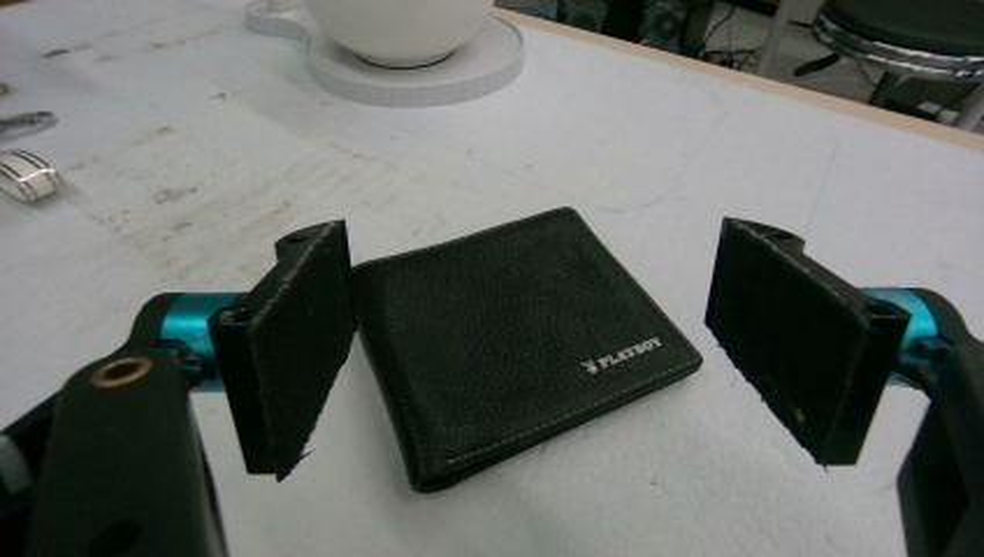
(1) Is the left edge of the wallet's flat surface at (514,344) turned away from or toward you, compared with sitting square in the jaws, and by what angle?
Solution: 1 deg toward.
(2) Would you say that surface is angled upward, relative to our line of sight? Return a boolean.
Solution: True
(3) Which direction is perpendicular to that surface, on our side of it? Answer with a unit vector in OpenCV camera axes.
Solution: (0.03, -0.70, -0.72)
